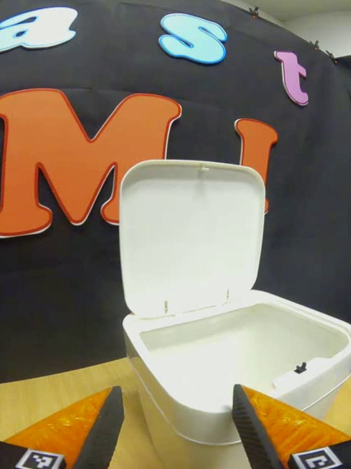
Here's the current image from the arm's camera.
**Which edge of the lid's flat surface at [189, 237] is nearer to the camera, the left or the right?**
left

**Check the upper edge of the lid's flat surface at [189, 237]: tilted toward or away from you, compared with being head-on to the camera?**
toward

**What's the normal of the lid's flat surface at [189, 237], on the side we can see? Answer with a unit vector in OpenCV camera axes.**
x=0.36, y=0.16, z=-0.92

